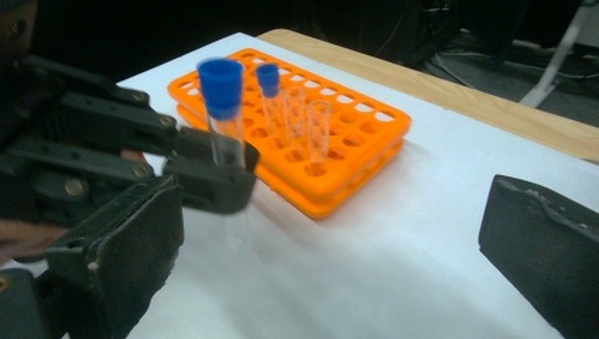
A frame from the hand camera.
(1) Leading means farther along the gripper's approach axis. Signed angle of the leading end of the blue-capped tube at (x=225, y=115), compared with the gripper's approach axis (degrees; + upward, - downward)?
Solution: -63
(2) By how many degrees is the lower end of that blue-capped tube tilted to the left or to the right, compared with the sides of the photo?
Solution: to the right by 7 deg
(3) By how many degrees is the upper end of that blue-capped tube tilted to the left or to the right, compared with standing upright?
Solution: to the right by 7 deg
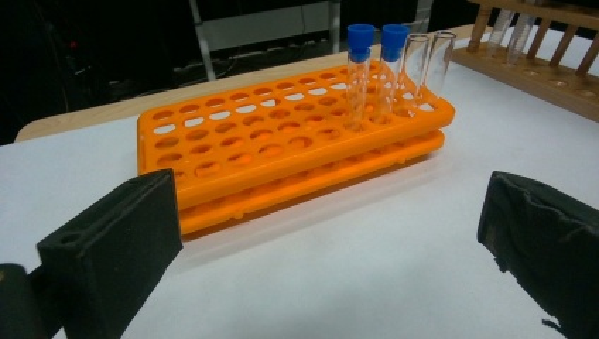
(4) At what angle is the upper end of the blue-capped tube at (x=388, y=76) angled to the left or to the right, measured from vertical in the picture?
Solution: to the right by 8 deg
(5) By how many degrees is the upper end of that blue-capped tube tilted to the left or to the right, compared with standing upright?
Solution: 0 deg
